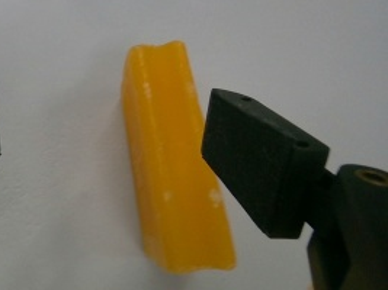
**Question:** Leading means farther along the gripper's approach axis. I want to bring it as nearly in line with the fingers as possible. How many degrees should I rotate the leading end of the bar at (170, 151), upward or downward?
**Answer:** turn it 57 degrees downward

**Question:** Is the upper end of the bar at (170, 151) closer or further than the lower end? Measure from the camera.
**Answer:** further

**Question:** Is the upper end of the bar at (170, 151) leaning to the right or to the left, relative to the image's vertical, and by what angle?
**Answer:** 9 degrees to the left

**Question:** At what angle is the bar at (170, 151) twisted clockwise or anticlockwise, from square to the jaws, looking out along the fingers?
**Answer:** 6 degrees anticlockwise

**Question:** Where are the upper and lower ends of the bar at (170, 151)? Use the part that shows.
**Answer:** (152, 42) and (189, 272)

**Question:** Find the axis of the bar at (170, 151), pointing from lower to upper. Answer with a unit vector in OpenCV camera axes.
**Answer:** (-0.16, -0.98, 0.14)

